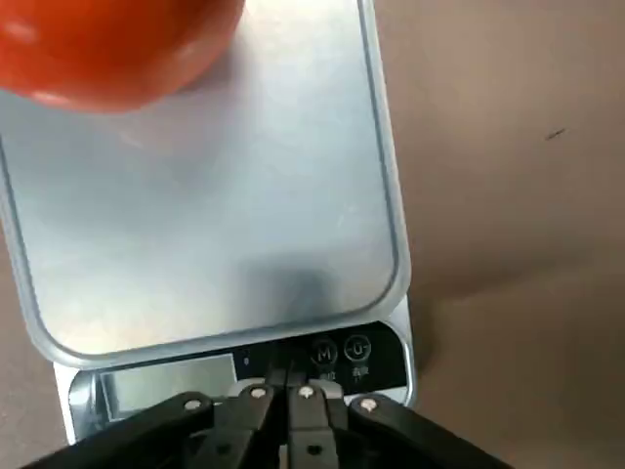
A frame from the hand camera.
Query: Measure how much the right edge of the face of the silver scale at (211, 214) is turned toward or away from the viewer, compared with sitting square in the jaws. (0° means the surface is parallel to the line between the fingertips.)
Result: 5° away.
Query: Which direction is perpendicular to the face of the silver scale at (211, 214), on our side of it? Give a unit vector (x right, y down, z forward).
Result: x=0.06, y=0.04, z=-1.00
